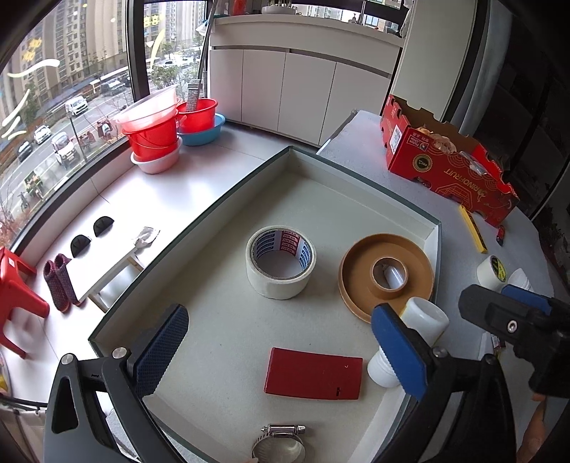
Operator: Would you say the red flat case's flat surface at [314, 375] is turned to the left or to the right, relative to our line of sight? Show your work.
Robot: Normal (right, down, forward): (0.13, -0.58, -0.80)
Result: To the right.
